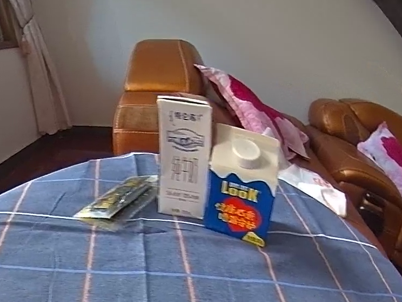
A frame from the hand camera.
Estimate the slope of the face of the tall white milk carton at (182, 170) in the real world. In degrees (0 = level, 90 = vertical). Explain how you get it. Normal (right, down, forward): [0.04, 0.27, -0.96]
Up: [0.12, -0.95, -0.30]
Result: 88°
